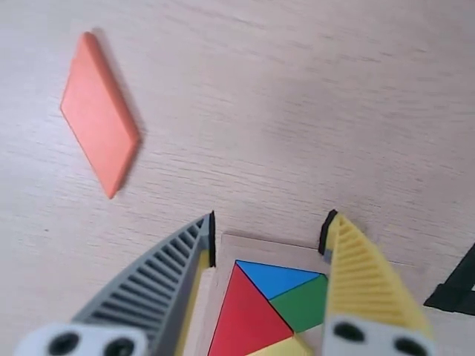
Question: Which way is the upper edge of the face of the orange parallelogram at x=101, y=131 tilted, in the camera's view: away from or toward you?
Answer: Toward me.

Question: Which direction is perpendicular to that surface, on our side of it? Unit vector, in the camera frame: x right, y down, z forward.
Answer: (-0.03, 0.46, -0.89)

